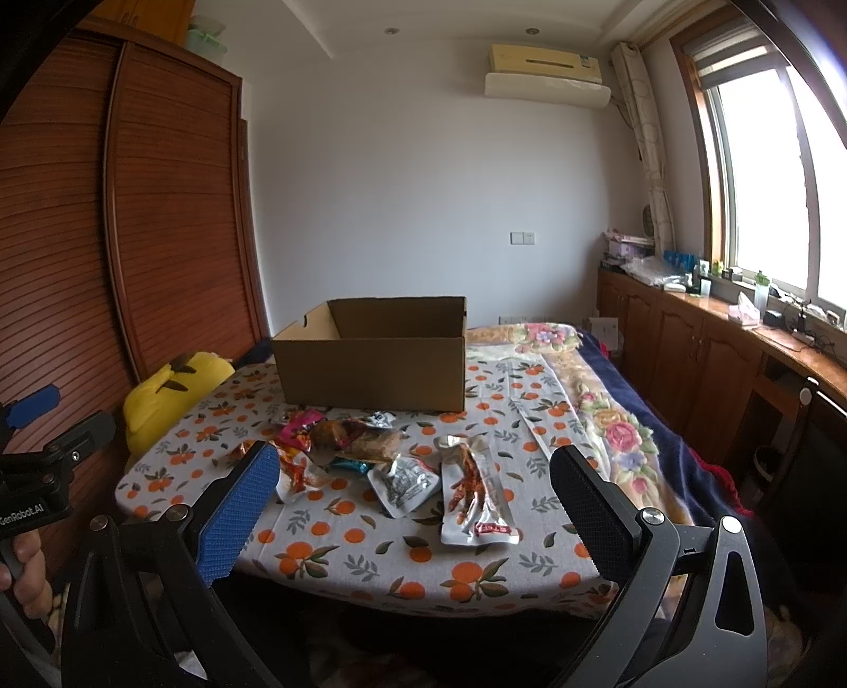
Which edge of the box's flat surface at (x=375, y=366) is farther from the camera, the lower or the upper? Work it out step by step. Normal (right, down, forward): [-0.12, 0.42, -0.90]
Result: the lower edge
